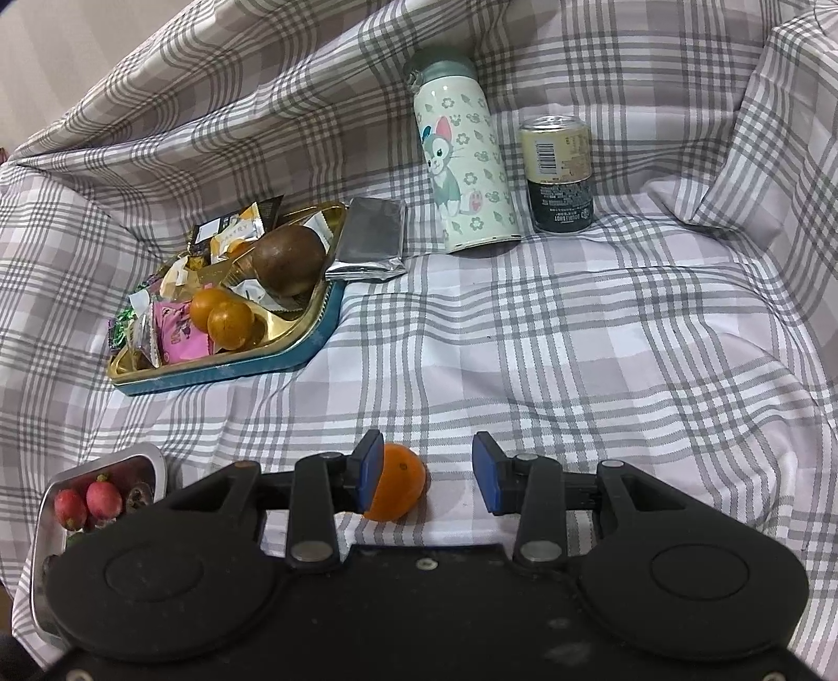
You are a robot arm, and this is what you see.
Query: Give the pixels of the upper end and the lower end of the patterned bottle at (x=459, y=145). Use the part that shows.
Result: (x=433, y=46) and (x=482, y=246)
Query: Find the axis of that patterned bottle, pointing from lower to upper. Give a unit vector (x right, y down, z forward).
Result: (-0.20, -0.97, -0.11)
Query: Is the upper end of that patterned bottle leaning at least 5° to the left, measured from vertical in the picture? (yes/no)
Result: yes
